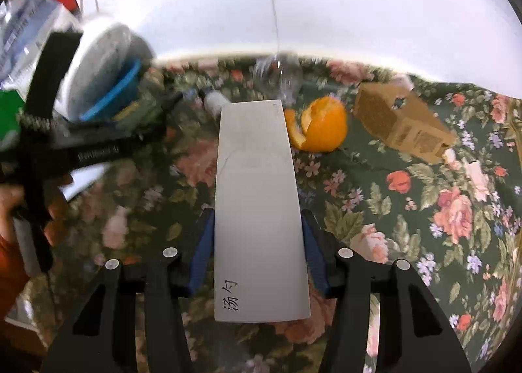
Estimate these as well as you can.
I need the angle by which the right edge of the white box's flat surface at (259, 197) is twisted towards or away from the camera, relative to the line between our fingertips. 4 degrees towards
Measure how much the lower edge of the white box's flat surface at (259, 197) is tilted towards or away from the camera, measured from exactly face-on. 24 degrees towards
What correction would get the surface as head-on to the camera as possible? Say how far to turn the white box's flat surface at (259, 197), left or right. Turn it 4 degrees right
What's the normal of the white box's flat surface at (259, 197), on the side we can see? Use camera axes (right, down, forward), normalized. [-0.05, -0.45, -0.89]
